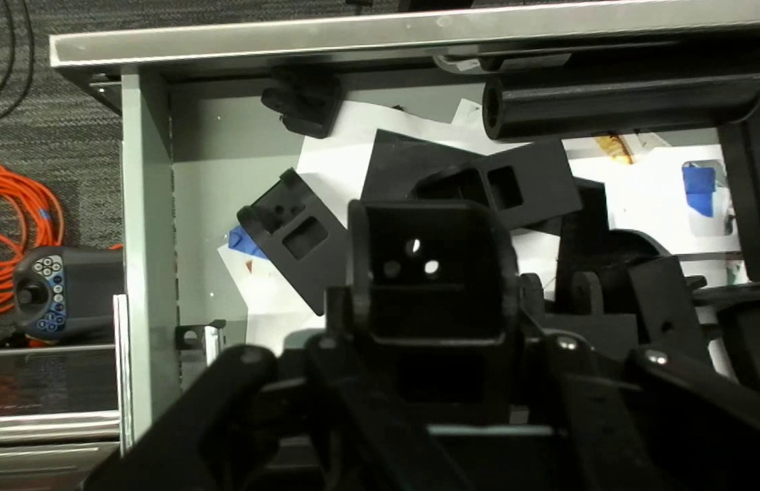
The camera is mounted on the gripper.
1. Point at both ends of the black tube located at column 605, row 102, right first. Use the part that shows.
column 759, row 92 and column 482, row 109
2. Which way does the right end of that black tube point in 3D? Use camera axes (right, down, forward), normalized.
(0.99, -0.06, 0.10)
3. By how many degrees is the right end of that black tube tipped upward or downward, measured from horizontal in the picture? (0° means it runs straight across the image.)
3° upward
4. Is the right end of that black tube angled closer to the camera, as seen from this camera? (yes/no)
no
